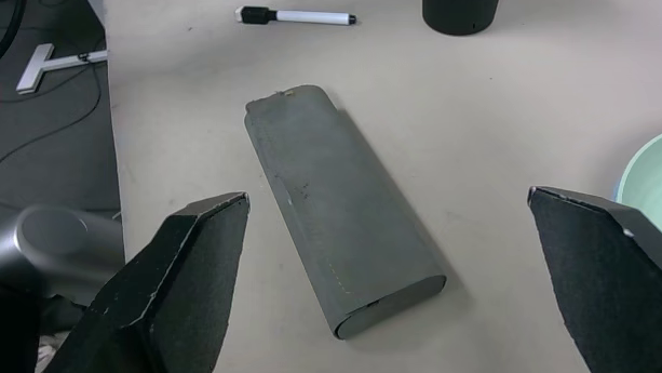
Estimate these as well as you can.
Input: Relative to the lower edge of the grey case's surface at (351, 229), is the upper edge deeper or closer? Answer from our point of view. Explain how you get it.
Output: Normal (right, down, forward): [-0.11, -0.62, -0.77]
Result: Deeper.
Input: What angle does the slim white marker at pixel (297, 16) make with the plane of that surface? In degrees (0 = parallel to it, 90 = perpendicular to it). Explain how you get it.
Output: Ends: left (235, 14); right (356, 19)
Axis, right to left (right, down, forward): [-0.96, -0.13, 0.23]
Other normal: [-0.11, -0.62, -0.77]
Result: 1 deg.
